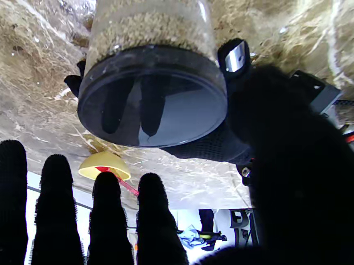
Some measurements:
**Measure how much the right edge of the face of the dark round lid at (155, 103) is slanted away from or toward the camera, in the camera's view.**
6° away from the camera

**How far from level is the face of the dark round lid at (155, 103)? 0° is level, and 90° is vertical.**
7°

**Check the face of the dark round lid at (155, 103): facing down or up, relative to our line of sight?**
down

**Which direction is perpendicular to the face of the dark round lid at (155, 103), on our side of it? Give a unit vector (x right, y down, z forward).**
[0.11, 0.82, -0.57]

